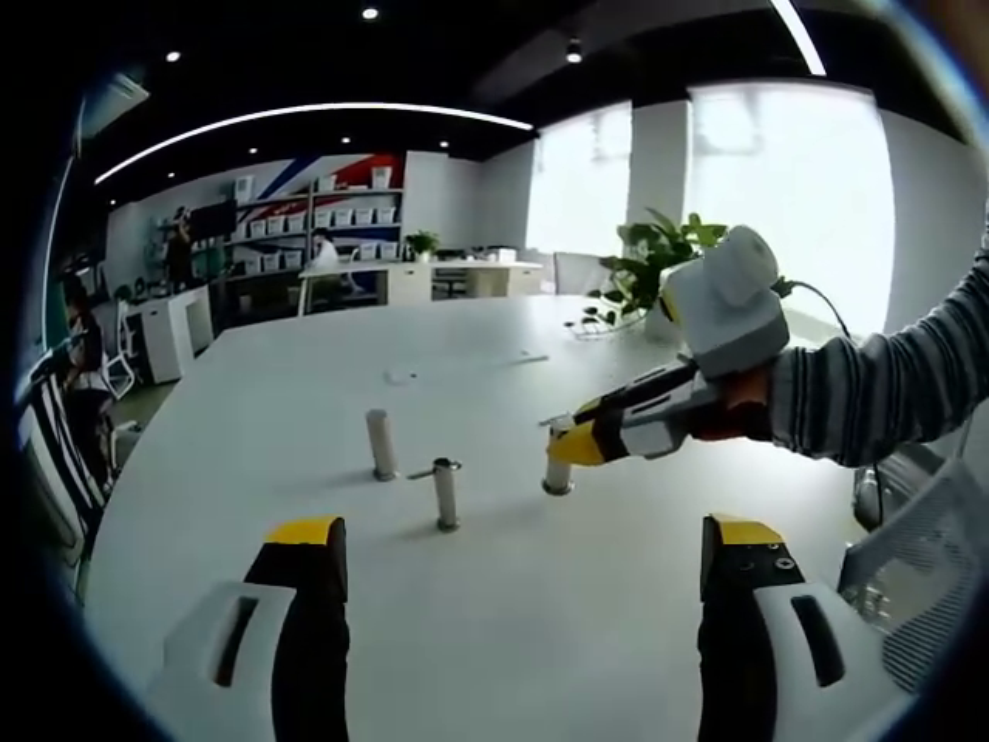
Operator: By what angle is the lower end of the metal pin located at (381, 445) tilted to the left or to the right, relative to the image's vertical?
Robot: To the right by 10 degrees.
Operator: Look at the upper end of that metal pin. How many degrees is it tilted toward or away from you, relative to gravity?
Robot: Away from me by 1 degree.
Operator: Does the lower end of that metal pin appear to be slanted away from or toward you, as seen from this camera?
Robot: Away from me.
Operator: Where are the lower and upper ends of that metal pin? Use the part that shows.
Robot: (388, 480) and (375, 409)
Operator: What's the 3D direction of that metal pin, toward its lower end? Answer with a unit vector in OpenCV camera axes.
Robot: (-0.03, 0.93, 0.36)
